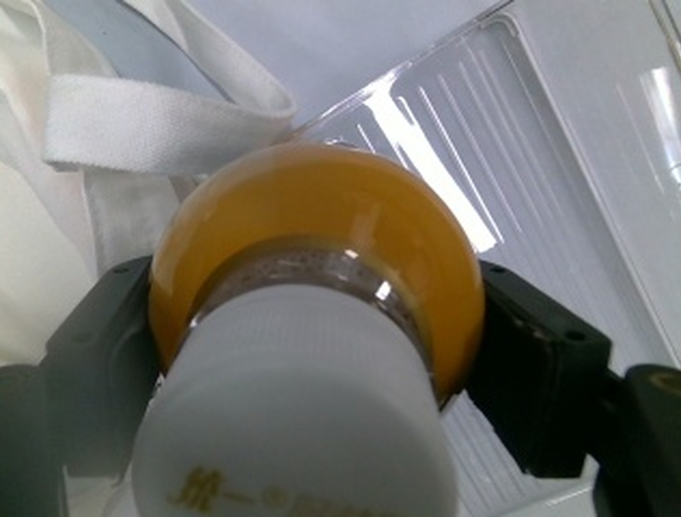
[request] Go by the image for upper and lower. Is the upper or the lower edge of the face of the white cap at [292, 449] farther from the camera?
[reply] lower
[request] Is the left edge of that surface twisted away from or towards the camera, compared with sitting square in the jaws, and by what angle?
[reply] 7° away
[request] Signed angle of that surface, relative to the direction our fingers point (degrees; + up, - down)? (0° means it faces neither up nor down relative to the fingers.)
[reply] 13
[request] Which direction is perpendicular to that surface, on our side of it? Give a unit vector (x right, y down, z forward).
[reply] x=0.06, y=0.09, z=-0.99
